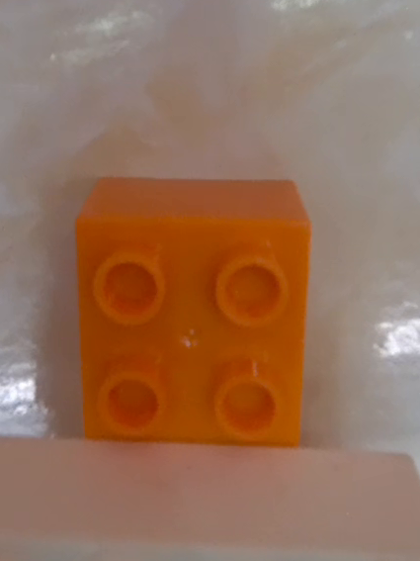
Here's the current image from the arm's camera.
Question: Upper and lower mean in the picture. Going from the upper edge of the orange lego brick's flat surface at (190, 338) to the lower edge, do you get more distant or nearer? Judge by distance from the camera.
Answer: more distant

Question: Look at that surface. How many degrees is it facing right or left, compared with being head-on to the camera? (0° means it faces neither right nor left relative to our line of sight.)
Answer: 0 degrees

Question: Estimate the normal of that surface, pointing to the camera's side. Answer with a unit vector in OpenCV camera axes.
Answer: x=0.03, y=0.38, z=-0.92

